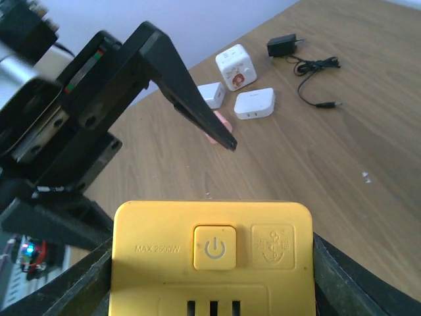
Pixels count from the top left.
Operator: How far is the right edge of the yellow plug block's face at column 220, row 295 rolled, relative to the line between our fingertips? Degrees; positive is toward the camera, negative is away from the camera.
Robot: -3
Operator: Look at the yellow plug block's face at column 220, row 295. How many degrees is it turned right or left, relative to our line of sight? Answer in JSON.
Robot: {"direction": "right", "degrees": 4}
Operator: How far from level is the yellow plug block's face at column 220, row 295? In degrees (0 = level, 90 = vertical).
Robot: 40 degrees
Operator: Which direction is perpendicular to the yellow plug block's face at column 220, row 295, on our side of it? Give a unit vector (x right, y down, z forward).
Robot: x=0.04, y=-0.16, z=-0.99
